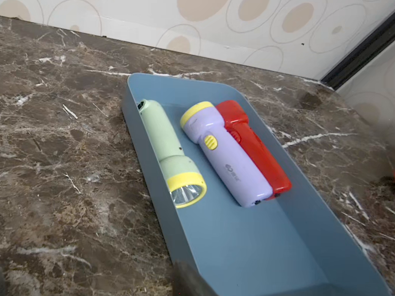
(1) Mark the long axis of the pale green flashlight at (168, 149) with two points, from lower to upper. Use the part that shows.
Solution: (193, 203) and (145, 99)
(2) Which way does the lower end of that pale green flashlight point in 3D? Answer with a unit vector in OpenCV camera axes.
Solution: x=0.40, y=0.74, z=-0.54
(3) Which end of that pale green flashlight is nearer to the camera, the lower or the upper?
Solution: the lower end
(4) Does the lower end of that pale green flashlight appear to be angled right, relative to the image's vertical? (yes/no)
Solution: yes
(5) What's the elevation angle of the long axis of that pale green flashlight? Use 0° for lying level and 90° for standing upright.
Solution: 4°
